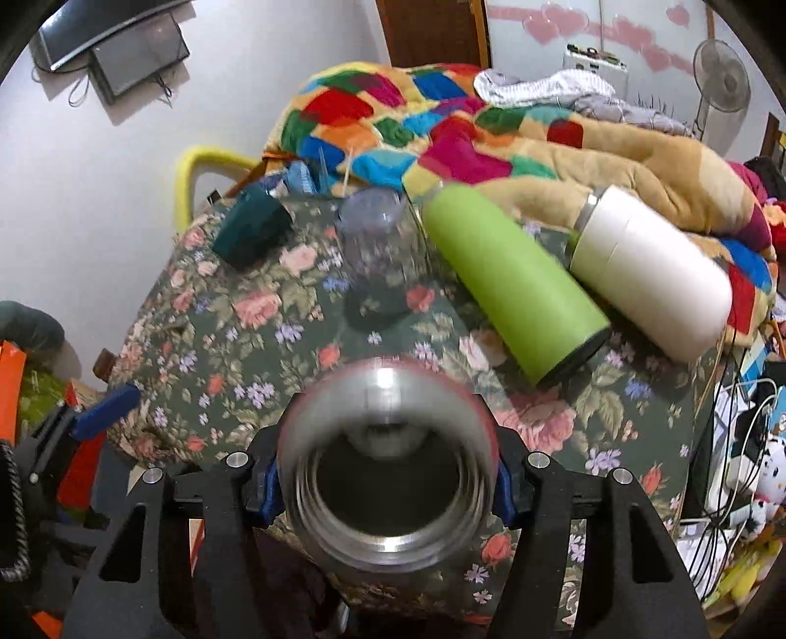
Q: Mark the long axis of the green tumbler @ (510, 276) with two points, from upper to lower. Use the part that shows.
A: (433, 192) and (577, 368)
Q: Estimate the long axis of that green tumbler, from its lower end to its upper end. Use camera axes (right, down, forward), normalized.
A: x=-0.37, y=-0.75, z=0.55
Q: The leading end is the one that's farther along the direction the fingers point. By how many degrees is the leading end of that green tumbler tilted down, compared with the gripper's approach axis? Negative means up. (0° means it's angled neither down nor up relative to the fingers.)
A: -39
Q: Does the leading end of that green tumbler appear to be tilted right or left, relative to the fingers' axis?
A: left
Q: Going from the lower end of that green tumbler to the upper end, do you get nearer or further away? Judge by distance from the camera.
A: further away
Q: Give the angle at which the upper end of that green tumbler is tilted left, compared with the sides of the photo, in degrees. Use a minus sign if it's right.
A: 39
